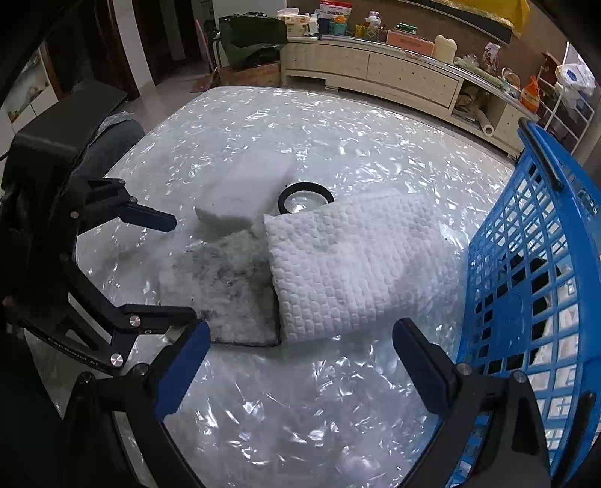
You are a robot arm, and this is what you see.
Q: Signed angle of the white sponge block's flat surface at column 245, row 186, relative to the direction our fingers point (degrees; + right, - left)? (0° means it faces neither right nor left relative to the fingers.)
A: 0
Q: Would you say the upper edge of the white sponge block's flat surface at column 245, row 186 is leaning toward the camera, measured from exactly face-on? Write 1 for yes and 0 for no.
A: 0
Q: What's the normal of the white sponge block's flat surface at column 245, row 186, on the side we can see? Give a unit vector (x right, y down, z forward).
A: [0.00, -0.49, -0.87]
